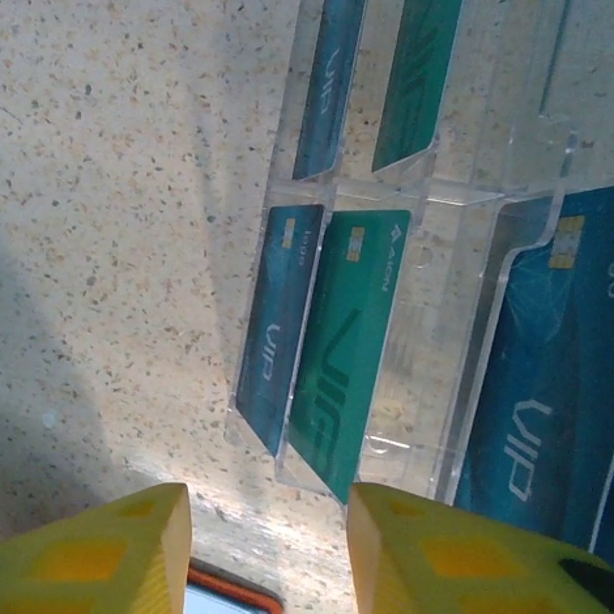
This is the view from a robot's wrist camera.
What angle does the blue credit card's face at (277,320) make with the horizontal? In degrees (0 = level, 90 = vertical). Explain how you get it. Normal (right, down, forward): x=-0.89, y=-0.15, z=-0.43
Up: x=-0.11, y=0.08, z=-0.99
Result: 59 deg.
